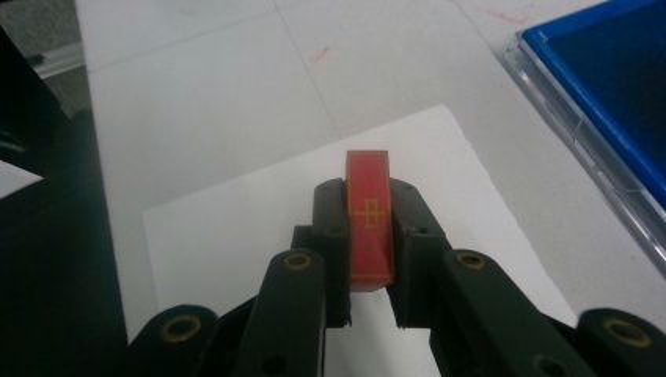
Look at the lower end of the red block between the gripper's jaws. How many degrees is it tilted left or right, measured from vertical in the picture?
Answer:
Right by 2 degrees
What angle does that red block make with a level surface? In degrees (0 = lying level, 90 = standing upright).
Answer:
2 degrees
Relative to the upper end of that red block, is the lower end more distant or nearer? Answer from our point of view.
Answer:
Nearer
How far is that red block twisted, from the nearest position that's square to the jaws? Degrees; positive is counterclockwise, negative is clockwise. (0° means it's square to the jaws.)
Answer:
0
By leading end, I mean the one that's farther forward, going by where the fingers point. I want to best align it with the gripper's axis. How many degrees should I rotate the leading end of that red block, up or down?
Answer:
Turn it down by 48 degrees
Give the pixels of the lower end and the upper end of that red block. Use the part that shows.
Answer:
(373, 289) and (367, 150)
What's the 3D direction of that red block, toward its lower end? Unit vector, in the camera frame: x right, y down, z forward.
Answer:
(0.00, 0.92, -0.40)
